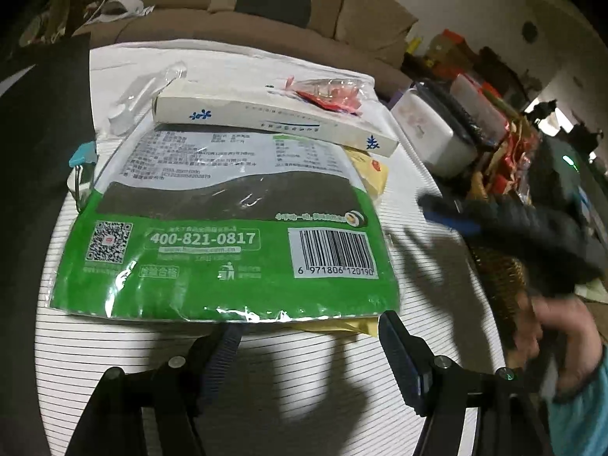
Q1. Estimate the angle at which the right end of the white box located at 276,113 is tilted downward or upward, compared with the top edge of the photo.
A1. down by 11 deg

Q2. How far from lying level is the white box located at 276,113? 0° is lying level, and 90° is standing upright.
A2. 4 deg

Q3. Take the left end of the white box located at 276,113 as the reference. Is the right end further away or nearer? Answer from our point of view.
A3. further away

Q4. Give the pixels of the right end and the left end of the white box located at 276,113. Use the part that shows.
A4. 396,148 and 153,102

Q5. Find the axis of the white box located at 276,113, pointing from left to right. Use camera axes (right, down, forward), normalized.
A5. x=0.94, y=0.10, z=0.32

